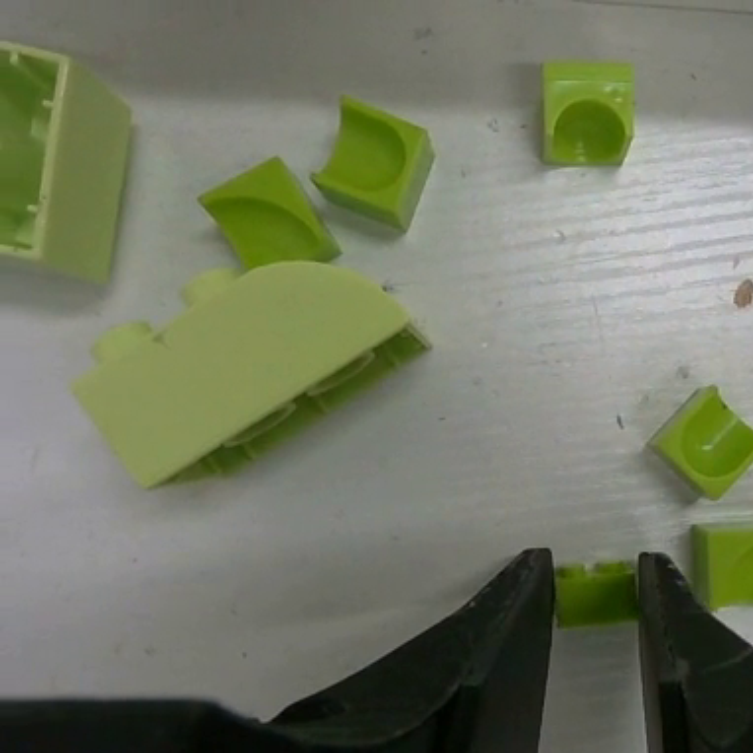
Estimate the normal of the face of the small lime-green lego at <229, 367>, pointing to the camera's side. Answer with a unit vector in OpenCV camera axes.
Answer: (-0.18, -0.06, -0.98)
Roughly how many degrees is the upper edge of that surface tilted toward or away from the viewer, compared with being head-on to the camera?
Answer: 4° away
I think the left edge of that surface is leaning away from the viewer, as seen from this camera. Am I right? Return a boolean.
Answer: true
